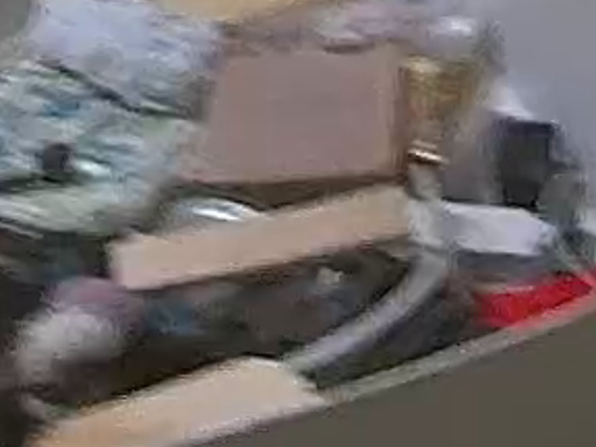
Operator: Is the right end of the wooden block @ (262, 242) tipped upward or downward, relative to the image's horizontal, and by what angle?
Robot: upward by 12°
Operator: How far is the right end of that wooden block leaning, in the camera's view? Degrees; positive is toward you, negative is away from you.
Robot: 3
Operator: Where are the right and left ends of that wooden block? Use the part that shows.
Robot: (412, 207) and (110, 271)
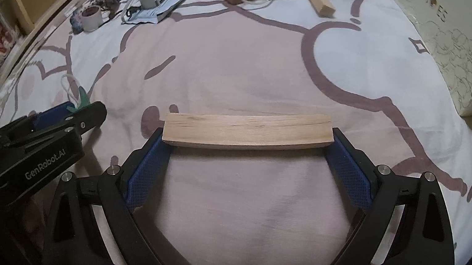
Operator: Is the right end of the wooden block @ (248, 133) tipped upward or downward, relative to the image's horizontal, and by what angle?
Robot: downward by 1°
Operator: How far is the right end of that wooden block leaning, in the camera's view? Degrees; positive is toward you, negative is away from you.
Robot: 2
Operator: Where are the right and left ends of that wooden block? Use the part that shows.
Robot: (333, 130) and (163, 128)
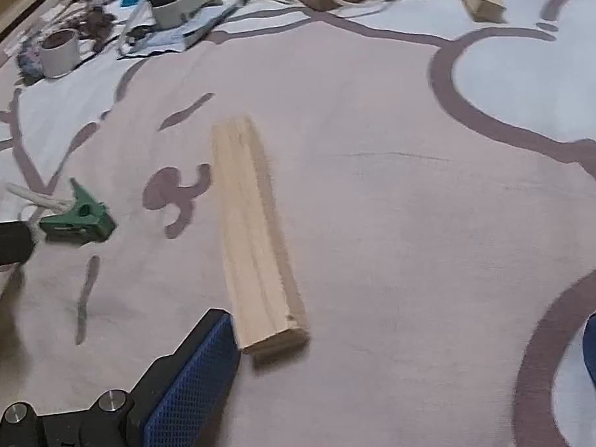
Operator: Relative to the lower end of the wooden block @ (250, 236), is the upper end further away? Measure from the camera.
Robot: yes
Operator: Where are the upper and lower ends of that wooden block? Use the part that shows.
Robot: (233, 117) and (276, 353)
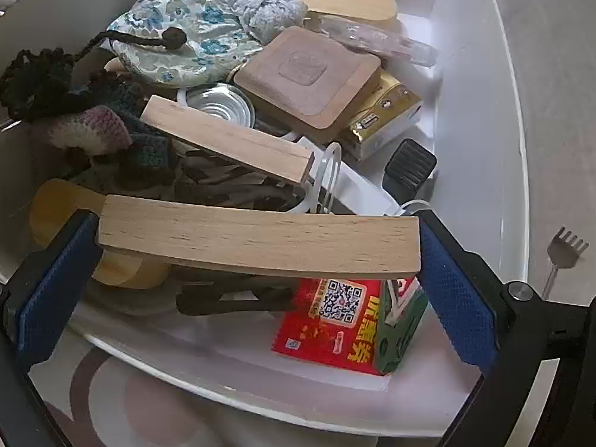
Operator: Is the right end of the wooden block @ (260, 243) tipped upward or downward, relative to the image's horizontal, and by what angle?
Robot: downward by 6°
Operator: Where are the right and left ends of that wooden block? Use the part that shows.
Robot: (420, 251) and (100, 217)
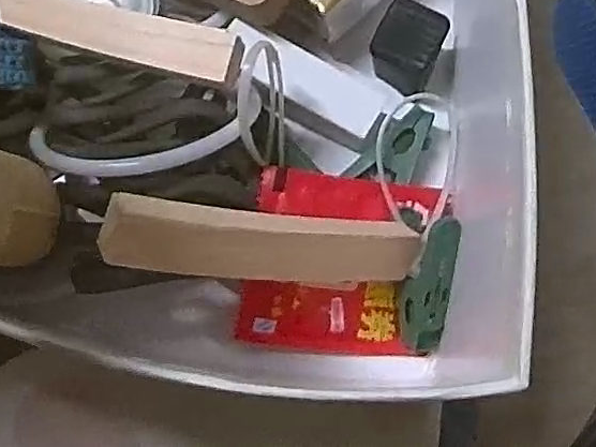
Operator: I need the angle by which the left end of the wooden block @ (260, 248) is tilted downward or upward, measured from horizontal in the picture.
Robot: upward by 5°
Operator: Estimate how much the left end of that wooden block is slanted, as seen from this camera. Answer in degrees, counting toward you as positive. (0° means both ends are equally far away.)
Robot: 31
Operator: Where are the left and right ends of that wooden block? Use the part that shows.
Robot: (101, 225) and (420, 254)
